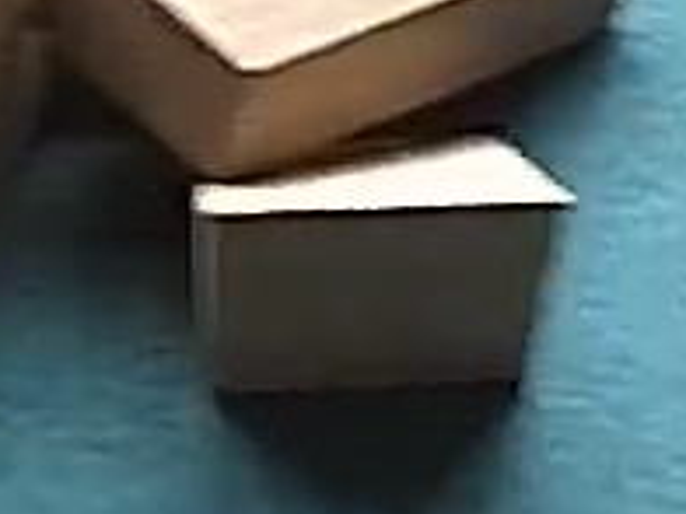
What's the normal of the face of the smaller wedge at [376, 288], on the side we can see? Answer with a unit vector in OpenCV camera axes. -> x=0.06, y=0.78, z=-0.62
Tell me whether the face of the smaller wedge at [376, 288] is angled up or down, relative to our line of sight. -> Down
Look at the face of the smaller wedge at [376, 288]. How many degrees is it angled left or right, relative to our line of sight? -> Right by 6 deg
